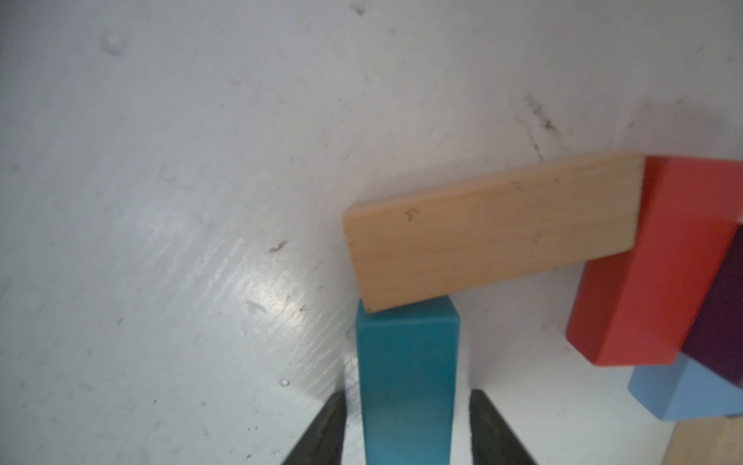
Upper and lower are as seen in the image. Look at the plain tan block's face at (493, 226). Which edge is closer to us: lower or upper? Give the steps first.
Normal (right, down, forward): (0.04, 0.23, -0.97)
Result: upper
